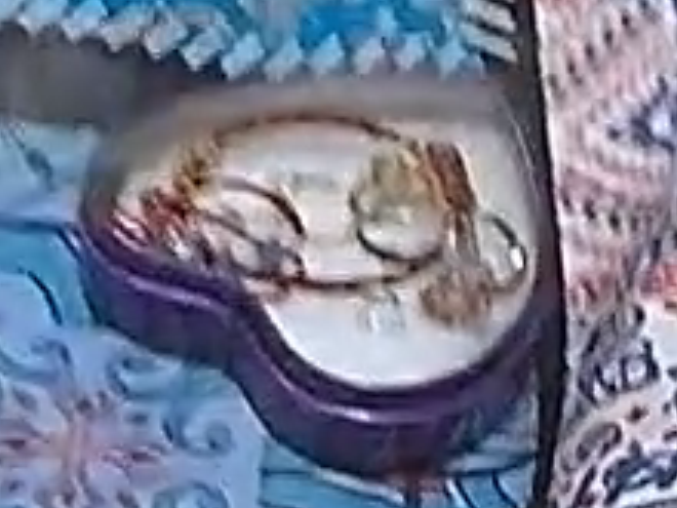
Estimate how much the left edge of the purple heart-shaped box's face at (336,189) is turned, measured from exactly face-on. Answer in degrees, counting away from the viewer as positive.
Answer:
-2
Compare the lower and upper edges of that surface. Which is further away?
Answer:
Upper.
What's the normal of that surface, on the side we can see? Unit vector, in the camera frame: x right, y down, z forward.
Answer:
(0.03, -0.59, -0.81)
